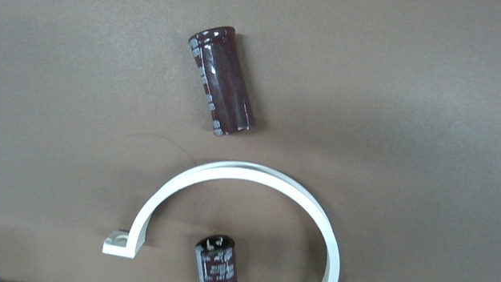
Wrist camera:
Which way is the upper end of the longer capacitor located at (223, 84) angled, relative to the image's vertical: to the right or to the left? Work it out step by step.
Ends: upper (207, 29); lower (237, 132)
Result: To the left
